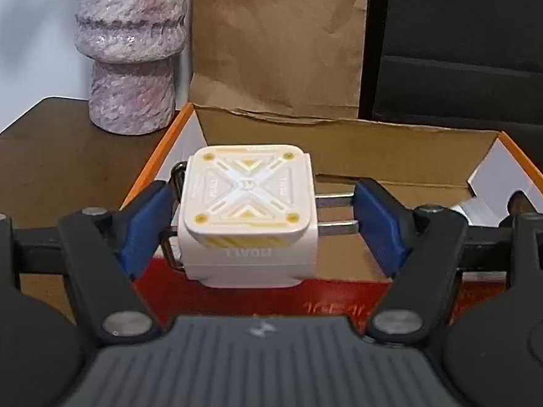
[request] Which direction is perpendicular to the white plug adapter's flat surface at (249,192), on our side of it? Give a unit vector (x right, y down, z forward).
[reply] (-0.02, -0.69, -0.72)
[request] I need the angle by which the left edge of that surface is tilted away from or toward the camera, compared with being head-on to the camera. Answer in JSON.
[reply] {"direction": "away", "degrees": 4}
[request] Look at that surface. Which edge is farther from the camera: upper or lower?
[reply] upper
